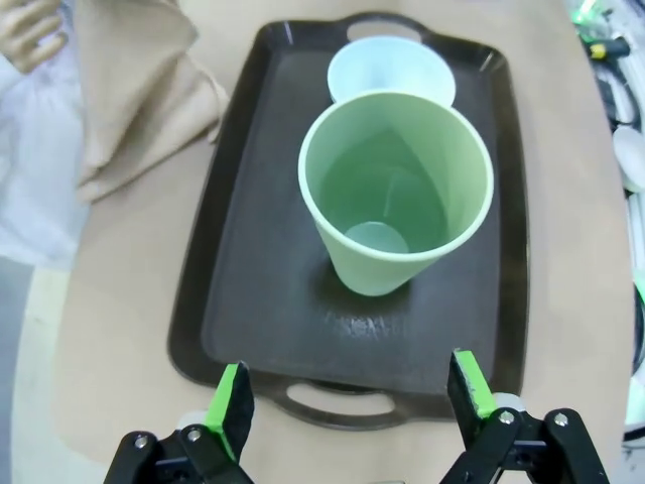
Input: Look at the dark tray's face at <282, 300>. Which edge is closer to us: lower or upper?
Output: Lower.
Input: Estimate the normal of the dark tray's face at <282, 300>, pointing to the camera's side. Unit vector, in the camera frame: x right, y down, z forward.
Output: (-0.05, -0.31, -0.95)
